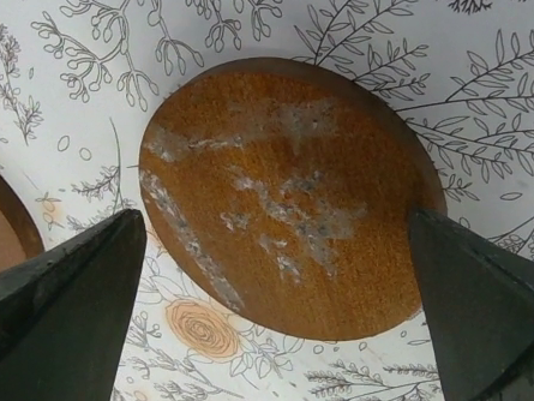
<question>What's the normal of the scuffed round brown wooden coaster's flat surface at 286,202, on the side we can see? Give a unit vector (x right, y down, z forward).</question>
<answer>(-0.40, 0.55, -0.73)</answer>
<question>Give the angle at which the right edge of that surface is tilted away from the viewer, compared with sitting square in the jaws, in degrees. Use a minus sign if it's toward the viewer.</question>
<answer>-22</answer>
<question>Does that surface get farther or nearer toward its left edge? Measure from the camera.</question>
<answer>Farther</answer>
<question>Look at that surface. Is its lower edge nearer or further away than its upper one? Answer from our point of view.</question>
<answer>Further away</answer>
